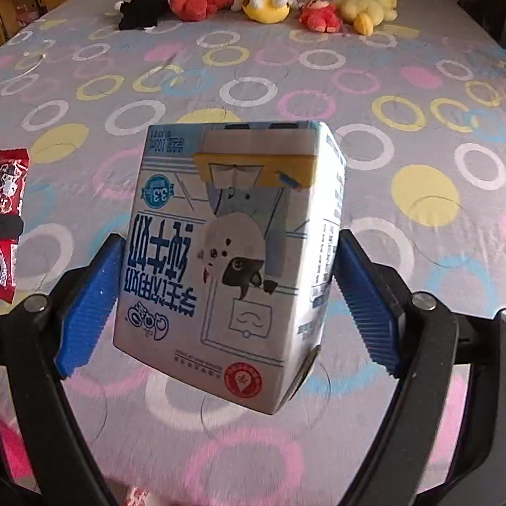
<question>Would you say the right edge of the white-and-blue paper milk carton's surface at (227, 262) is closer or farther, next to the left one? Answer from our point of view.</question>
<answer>closer</answer>
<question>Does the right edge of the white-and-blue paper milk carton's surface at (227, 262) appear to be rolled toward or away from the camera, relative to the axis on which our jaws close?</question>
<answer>toward the camera</answer>
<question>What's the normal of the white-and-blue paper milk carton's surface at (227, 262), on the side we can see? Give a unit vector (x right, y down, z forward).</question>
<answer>x=-0.38, y=0.00, z=-0.92</answer>
